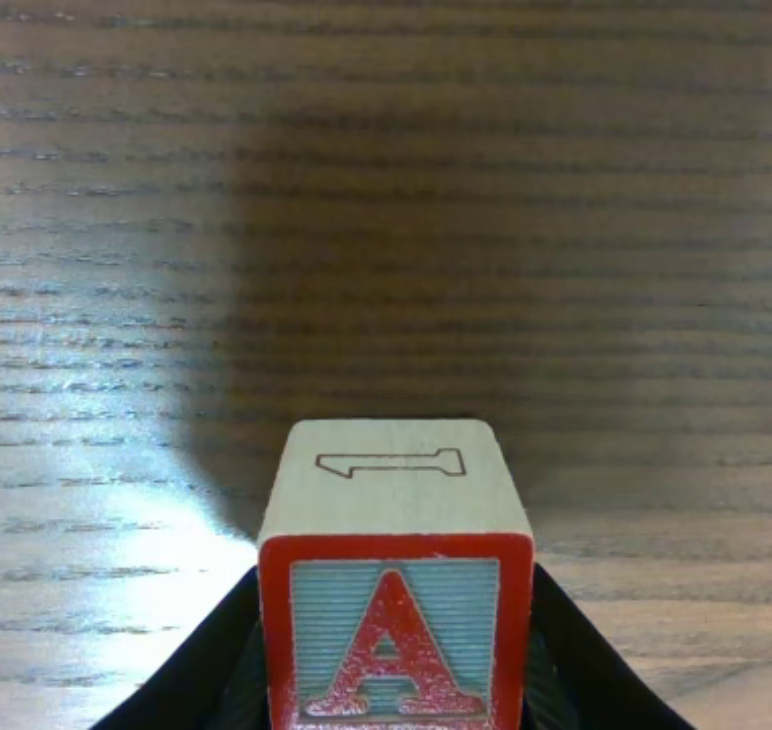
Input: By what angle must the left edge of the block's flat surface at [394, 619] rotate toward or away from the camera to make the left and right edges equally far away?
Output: Turn it away from the camera by 2°.
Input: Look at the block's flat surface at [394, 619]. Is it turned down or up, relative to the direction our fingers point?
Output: Up.
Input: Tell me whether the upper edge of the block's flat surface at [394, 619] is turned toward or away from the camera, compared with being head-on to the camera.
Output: Toward.
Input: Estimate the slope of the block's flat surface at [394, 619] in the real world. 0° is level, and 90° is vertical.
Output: 9°.
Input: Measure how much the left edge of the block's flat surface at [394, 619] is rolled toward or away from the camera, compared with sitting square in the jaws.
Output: Toward by 2°.
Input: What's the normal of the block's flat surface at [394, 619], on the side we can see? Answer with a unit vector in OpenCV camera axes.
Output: [0.02, 0.20, -0.98]
